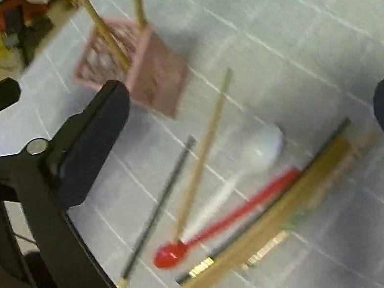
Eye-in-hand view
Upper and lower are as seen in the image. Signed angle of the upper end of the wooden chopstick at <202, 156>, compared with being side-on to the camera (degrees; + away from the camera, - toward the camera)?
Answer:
-2
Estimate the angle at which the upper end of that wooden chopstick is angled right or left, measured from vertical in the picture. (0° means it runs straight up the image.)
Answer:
18 degrees right
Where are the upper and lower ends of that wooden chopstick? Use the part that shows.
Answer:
<230, 68> and <175, 241>
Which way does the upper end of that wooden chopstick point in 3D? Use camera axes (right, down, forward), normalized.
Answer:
x=0.32, y=-0.95, z=0.00
